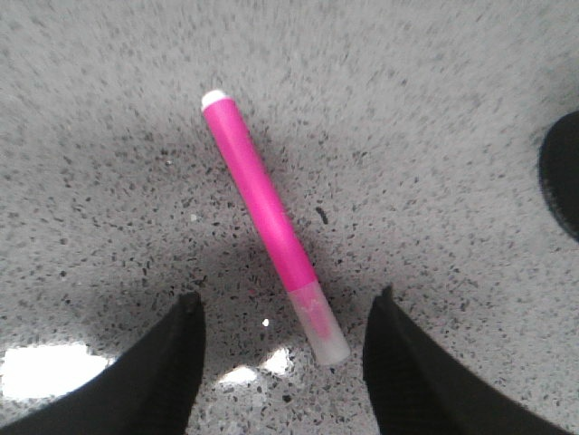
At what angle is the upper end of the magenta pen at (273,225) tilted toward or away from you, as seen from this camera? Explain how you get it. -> Ends: upper (210,91); lower (338,361)
Axis, lower to upper (right, down, forward): [-0.43, -0.90, -0.02]
Result: 1 degree toward
